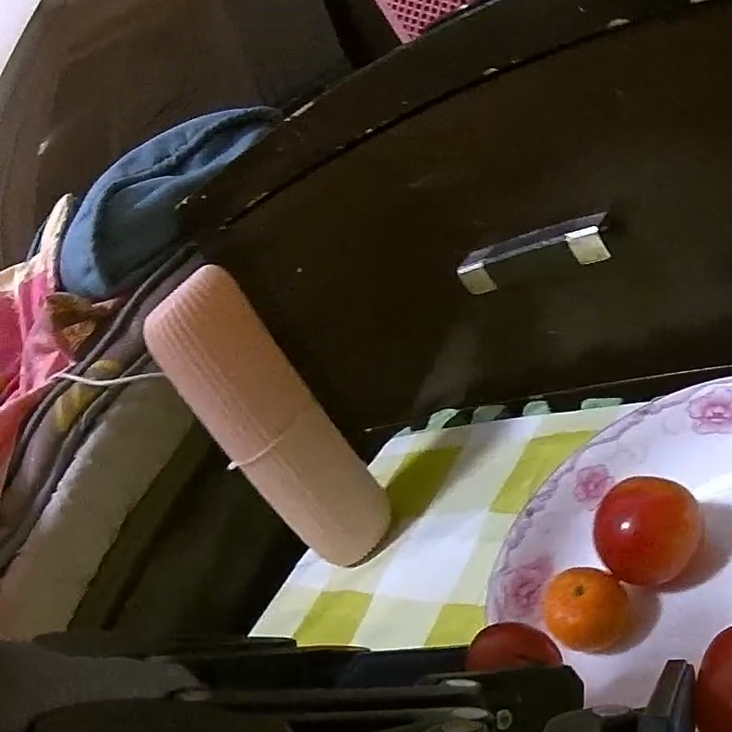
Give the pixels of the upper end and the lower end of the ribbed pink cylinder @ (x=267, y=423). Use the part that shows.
(x=176, y=288) and (x=371, y=551)
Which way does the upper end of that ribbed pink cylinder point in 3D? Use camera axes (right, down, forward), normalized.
[-0.55, -0.78, -0.29]
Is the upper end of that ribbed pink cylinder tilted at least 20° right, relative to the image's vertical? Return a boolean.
False
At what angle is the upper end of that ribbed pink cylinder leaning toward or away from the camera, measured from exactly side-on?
Toward by 16°.
